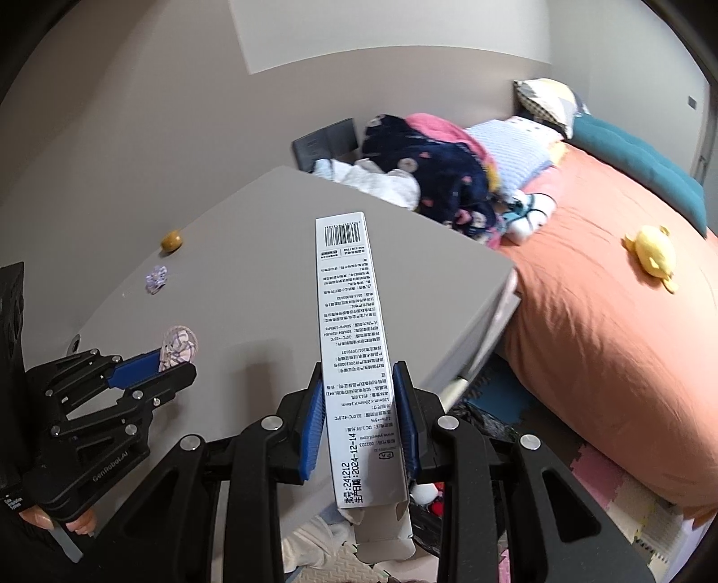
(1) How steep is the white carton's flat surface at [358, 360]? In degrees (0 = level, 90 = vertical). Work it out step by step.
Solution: Normal (right, down, forward): [-0.08, -0.51, -0.86]
Up: [-0.15, -0.63, -0.76]
Result: 10 deg
